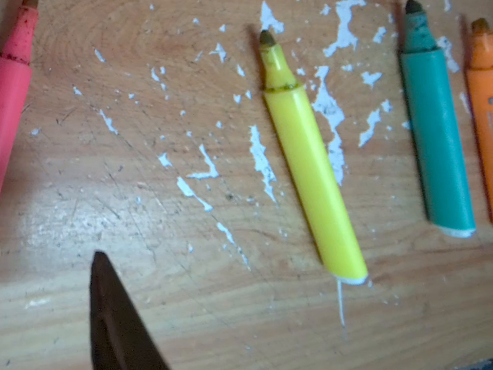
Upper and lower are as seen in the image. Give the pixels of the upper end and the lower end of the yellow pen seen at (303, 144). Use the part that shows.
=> (264, 29) and (349, 284)
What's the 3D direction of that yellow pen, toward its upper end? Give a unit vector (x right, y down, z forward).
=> x=-0.22, y=-0.83, z=-0.52
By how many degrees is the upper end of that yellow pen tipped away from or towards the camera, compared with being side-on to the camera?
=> Towards the camera by 30 deg.
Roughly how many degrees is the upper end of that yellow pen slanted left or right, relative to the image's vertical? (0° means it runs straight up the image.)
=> Left by 18 deg.
